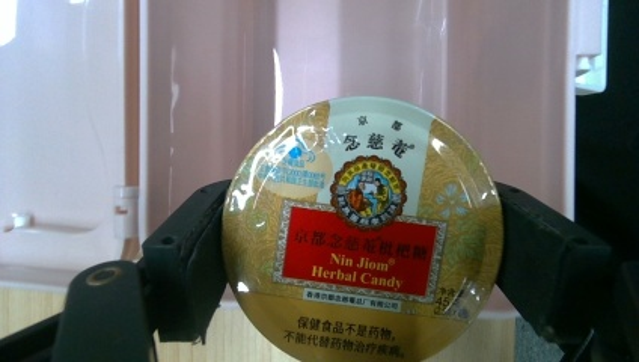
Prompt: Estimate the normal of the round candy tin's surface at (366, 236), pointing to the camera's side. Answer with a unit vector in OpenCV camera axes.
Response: [-0.02, 0.04, -1.00]

